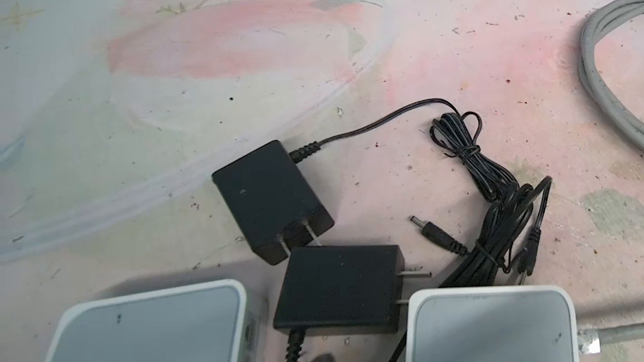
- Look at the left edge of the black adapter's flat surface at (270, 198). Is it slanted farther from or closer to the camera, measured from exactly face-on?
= Farther from the camera
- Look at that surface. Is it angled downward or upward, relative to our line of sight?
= Upward
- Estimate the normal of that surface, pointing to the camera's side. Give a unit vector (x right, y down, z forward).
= (-0.29, -0.50, -0.82)
